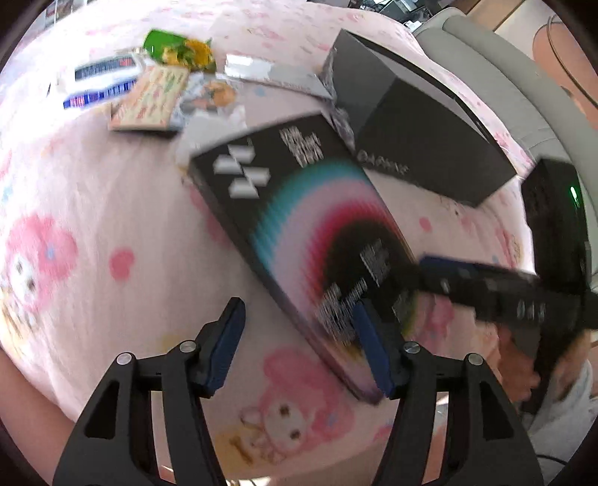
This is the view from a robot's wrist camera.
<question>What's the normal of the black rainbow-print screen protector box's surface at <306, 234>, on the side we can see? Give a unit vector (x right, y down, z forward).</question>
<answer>[0.47, -0.19, -0.86]</answer>
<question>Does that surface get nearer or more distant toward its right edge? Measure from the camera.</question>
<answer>more distant</answer>
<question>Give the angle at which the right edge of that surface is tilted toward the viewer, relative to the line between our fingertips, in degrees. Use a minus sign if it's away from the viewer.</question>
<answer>-27</answer>
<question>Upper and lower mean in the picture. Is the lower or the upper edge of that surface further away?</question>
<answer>the upper edge</answer>
